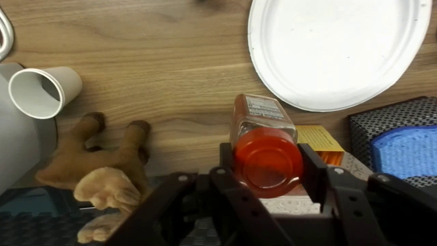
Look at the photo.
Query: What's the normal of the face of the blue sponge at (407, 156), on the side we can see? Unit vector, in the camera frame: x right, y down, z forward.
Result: (0.00, 0.36, -0.93)
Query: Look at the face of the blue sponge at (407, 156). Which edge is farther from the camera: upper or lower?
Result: the lower edge
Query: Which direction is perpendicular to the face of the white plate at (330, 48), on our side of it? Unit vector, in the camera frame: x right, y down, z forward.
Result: (-0.02, 0.36, -0.93)
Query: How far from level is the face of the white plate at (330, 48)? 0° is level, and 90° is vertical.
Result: 1°
